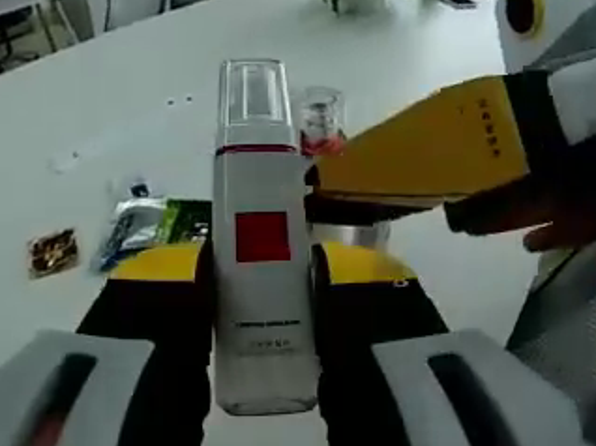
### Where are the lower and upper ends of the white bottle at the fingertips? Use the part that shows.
269,413 and 253,59

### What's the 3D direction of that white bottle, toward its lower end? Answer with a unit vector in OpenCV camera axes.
x=0.08, y=0.96, z=-0.26

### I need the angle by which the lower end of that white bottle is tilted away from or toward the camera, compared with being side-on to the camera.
16 degrees toward

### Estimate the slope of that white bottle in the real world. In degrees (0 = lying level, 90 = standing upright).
29 degrees

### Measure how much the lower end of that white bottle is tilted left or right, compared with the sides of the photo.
3 degrees right

